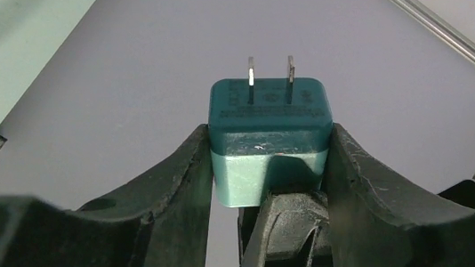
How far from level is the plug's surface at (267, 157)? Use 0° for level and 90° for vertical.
74°
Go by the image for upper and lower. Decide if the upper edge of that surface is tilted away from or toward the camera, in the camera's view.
Toward
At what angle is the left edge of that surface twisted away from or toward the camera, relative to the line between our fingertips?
Toward by 4°
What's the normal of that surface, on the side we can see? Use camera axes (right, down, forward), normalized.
x=0.00, y=0.68, z=-0.74
